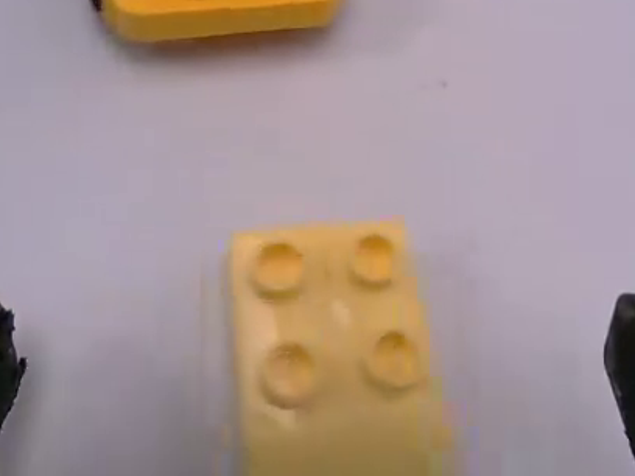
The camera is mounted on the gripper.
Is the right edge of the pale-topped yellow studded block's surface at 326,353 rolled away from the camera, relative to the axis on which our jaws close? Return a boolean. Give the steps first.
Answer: Normal (right, down, forward): x=0.21, y=-0.30, z=-0.93
Line between the fingertips: x=1.00, y=-0.01, z=0.00
Result: True
